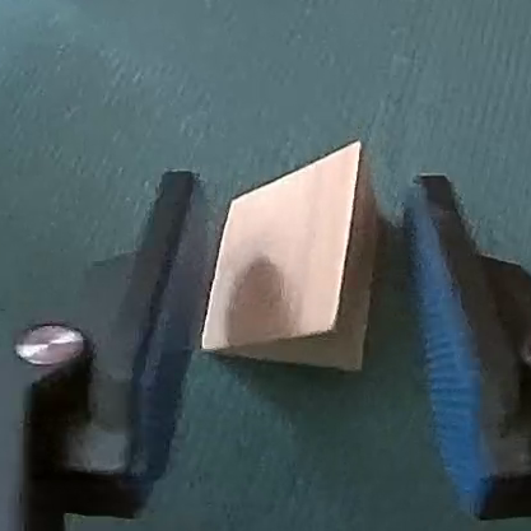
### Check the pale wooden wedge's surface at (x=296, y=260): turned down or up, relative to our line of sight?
Up

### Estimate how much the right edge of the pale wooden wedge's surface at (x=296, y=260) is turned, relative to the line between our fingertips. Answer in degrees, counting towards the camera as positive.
44

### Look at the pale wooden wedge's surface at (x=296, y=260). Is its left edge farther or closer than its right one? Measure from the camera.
Farther

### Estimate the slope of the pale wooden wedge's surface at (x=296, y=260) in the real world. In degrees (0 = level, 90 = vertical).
33 deg

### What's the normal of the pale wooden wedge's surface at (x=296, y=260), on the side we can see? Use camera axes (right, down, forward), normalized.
x=-0.72, y=-0.26, z=-0.65

